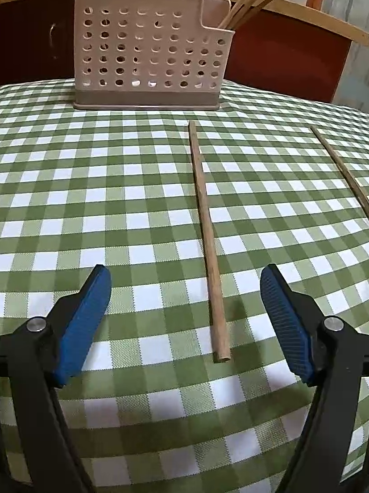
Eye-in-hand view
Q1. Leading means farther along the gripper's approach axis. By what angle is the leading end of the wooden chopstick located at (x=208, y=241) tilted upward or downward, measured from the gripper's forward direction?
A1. 26° up

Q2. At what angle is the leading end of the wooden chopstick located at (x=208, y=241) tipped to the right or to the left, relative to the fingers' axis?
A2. 3° left

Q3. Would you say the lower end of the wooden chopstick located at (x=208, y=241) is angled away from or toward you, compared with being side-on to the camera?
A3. toward

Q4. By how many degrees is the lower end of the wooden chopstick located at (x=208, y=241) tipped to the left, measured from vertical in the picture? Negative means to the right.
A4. -8

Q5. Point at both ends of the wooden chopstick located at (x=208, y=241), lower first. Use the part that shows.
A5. (x=223, y=361) and (x=190, y=120)

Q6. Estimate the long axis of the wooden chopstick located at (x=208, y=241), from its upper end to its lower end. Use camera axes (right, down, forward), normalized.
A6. [0.04, 0.77, -0.63]

